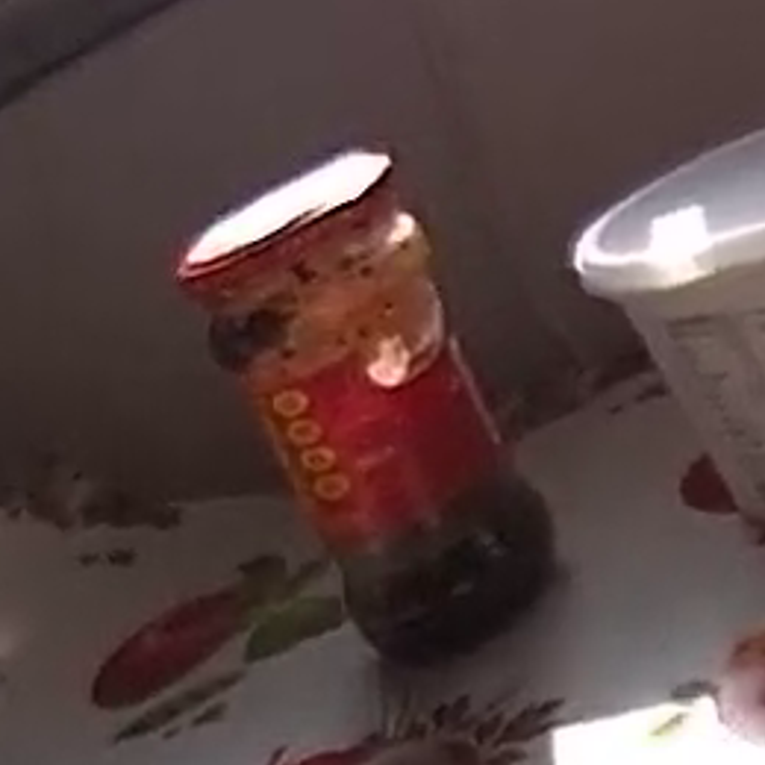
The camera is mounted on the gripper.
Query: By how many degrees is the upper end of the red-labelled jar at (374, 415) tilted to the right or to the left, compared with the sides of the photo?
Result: to the left by 28 degrees
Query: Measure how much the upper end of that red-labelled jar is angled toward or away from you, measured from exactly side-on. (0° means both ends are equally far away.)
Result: toward me by 17 degrees
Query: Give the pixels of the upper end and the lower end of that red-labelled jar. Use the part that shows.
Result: (263, 192) and (494, 635)
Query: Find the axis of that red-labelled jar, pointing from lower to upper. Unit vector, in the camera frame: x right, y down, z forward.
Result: x=-0.47, y=-0.84, z=-0.27
